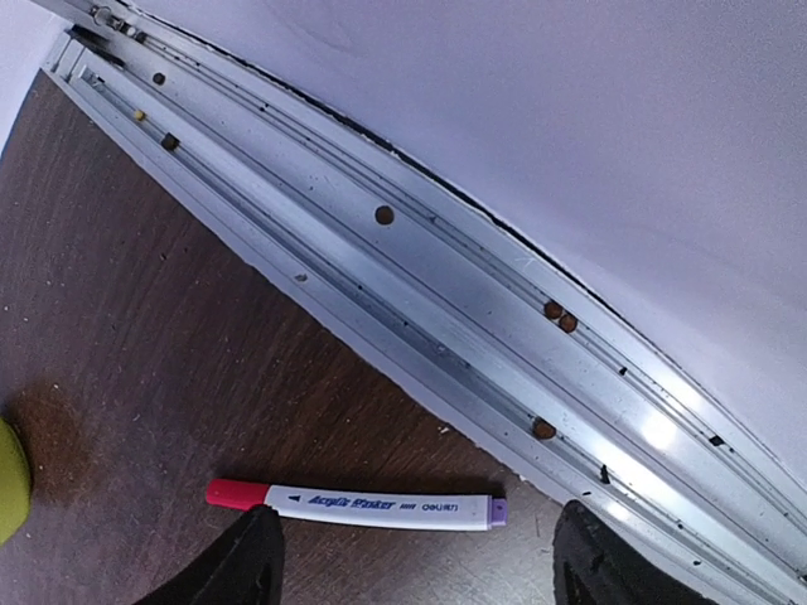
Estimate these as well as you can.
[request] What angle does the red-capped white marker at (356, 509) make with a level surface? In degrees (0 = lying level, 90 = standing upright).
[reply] 1°
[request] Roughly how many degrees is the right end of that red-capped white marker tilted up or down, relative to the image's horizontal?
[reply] Down by 5°
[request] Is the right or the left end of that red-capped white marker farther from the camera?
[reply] Left
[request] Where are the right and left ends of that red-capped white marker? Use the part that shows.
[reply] (507, 514) and (207, 487)
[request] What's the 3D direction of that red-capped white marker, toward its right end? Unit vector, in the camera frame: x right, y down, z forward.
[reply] (0.97, -0.05, -0.22)
